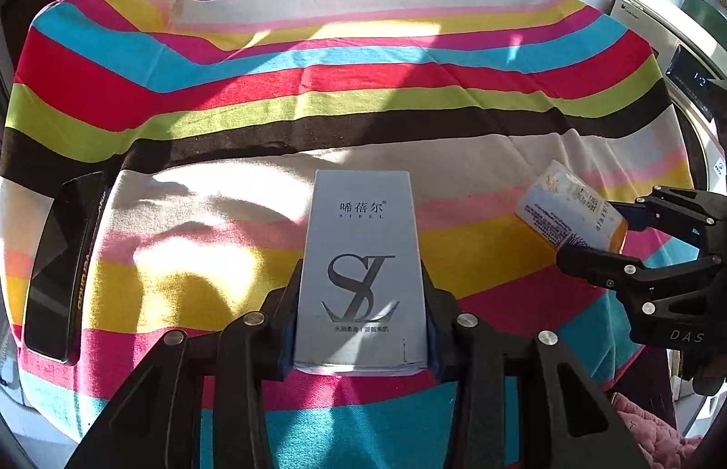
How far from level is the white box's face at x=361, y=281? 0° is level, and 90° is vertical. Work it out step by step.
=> Normal (right, down, forward): [-0.02, -0.51, -0.86]
Up: [0.06, -0.50, -0.86]
Result: 5°
